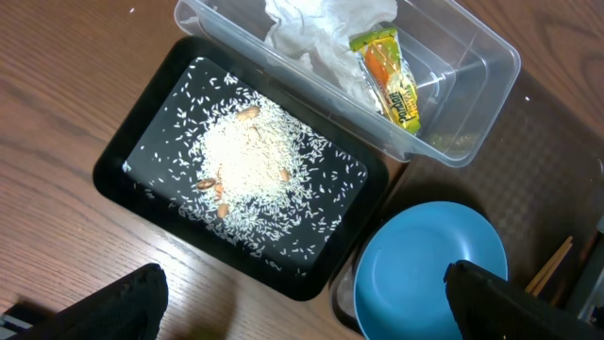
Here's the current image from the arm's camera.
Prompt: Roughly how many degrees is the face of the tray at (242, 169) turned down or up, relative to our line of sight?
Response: down by 4 deg

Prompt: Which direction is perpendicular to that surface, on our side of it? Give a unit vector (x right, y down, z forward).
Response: [0.17, 0.07, -0.98]

